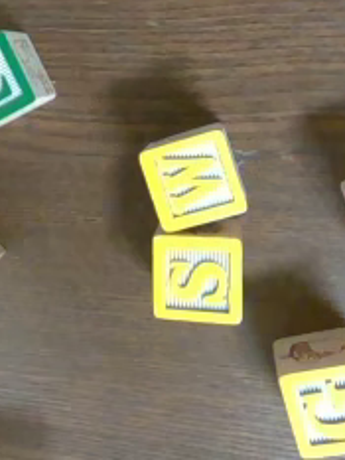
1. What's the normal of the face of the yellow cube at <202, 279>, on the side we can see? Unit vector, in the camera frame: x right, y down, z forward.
x=-0.07, y=0.25, z=-0.97
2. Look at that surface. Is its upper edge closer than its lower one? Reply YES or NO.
YES
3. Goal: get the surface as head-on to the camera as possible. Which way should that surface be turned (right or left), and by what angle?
Turn it 2 deg right
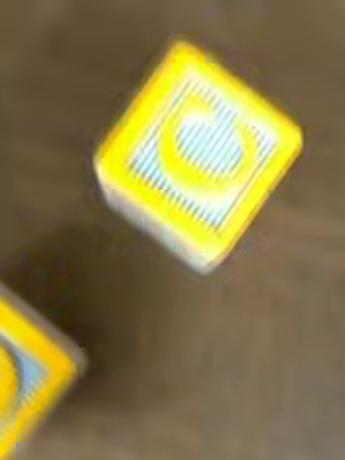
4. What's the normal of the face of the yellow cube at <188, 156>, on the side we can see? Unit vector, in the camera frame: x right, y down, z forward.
x=0.03, y=-0.13, z=-0.99
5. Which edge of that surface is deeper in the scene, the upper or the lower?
Upper
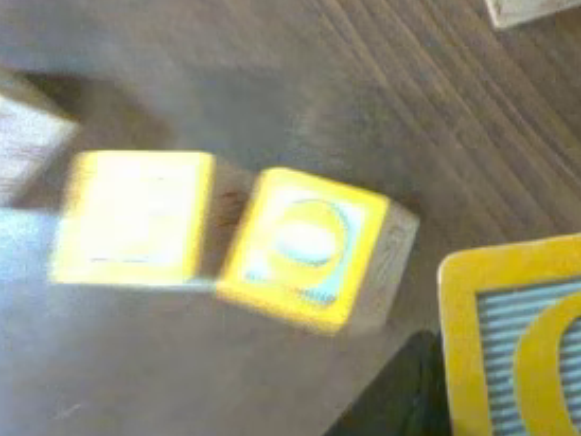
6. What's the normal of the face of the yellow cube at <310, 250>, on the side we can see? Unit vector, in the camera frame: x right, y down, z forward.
x=-0.41, y=-0.15, z=-0.90
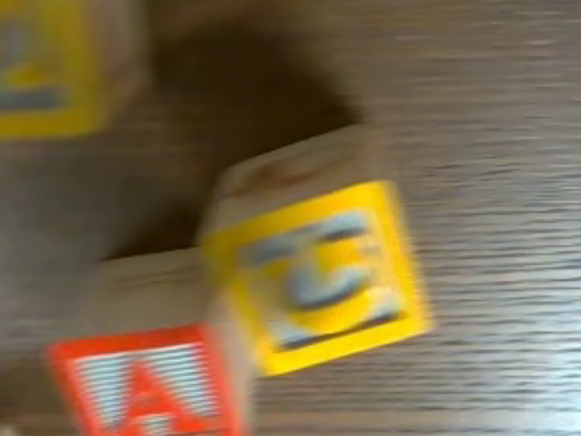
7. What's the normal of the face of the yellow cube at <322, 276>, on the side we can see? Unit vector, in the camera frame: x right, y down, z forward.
x=-0.05, y=0.40, z=-0.92
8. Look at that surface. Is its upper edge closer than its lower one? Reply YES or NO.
YES
